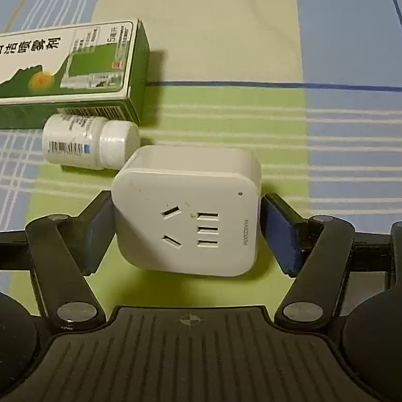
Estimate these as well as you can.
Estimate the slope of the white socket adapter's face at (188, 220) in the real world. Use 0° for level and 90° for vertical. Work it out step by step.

Normal (right, down, forward): [-0.12, 0.50, -0.86]
Up: [-0.10, -0.33, -0.94]
Result: 49°

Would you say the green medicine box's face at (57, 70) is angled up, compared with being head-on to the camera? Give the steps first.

Normal (right, down, forward): [-0.10, -0.29, -0.95]
Result: Yes

